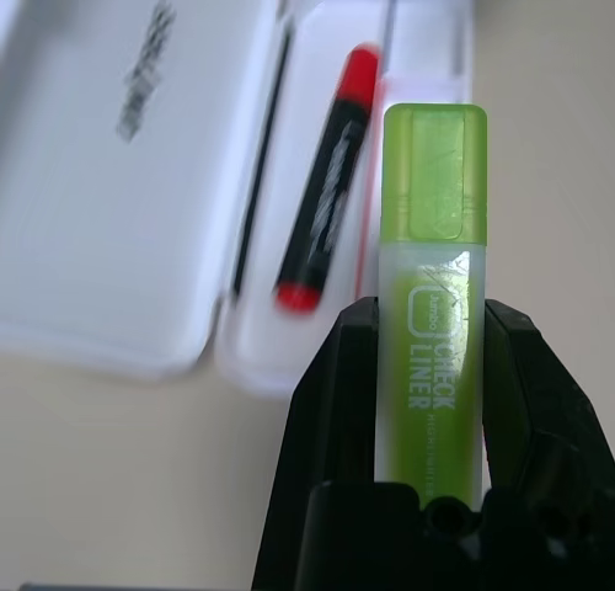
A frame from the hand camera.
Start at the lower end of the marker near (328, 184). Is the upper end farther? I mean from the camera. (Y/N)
Y
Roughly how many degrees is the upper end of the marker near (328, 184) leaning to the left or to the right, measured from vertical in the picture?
16 degrees to the right
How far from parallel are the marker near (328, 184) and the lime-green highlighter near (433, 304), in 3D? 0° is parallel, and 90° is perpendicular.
13 degrees
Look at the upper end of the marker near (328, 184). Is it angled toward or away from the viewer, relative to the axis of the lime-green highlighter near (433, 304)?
away from the viewer
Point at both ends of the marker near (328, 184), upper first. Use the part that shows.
(368, 44) and (292, 311)
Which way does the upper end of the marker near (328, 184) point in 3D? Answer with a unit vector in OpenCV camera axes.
[0.25, -0.93, 0.28]
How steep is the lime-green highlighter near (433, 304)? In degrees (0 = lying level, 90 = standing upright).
11 degrees
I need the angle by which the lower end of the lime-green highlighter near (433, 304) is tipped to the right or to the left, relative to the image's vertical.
4 degrees to the left
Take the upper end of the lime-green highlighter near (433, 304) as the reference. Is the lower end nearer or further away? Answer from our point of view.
nearer
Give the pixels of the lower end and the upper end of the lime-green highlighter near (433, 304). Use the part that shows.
(421, 505) and (445, 105)
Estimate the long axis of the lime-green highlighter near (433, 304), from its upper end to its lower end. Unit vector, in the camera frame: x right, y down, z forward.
[-0.09, 0.99, -0.12]
